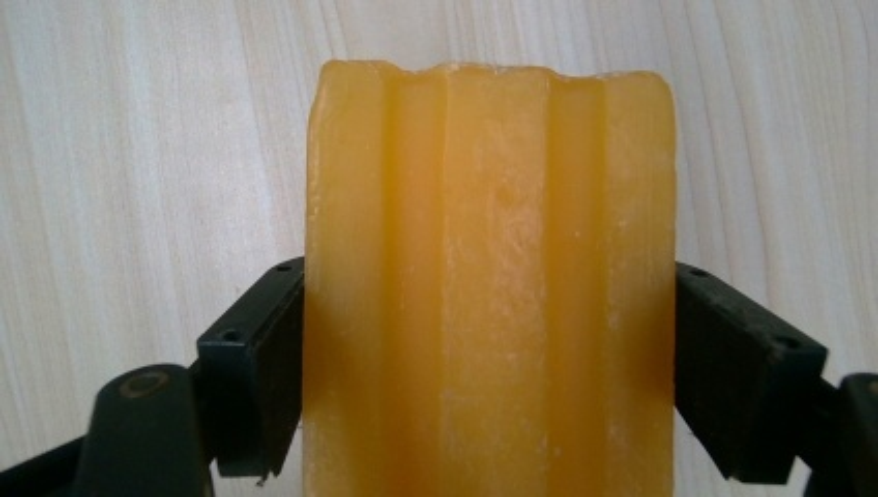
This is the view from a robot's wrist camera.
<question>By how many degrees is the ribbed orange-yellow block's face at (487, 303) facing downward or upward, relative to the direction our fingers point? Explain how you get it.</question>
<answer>Normal (right, down, forward): (-0.01, -0.01, -1.00)
Fingers: (-0.01, -0.31, 0.95)
Result: 19° upward.</answer>
